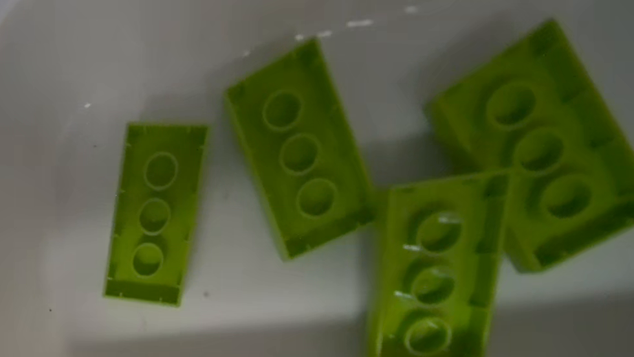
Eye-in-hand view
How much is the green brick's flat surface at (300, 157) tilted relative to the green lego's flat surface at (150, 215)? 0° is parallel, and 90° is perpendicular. 1 degree
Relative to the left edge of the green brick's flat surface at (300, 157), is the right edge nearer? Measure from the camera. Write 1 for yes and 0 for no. 0
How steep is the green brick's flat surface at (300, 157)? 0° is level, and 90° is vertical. 1 degree
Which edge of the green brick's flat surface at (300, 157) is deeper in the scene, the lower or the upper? The upper edge
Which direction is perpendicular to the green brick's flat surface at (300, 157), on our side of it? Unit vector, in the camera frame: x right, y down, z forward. (0.25, -0.19, -0.95)
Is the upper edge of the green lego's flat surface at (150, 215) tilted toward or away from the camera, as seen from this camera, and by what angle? Away from the camera by 10 degrees
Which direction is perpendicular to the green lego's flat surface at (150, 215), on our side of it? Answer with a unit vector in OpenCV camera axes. (0.26, -0.21, -0.94)
